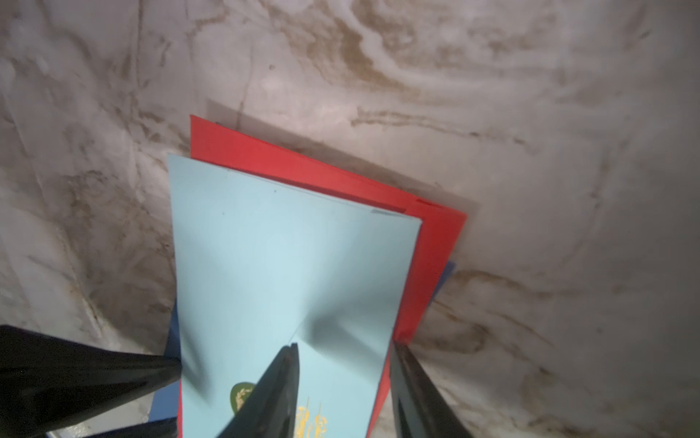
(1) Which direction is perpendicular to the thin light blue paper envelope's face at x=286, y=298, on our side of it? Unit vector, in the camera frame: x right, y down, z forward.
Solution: [-0.30, 0.21, -0.93]
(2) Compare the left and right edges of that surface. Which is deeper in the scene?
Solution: The left edge.
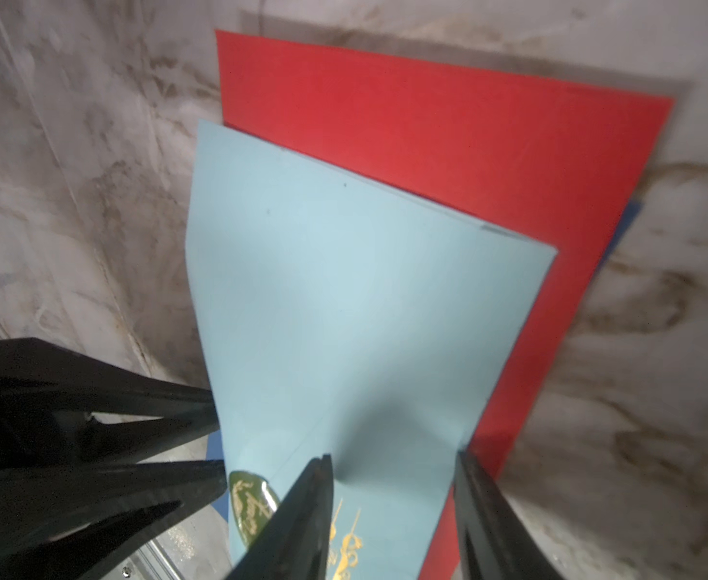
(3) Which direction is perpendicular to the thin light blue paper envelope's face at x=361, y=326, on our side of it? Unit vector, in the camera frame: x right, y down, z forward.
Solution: [-0.56, 0.23, -0.80]
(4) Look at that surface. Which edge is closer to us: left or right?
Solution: The right edge.
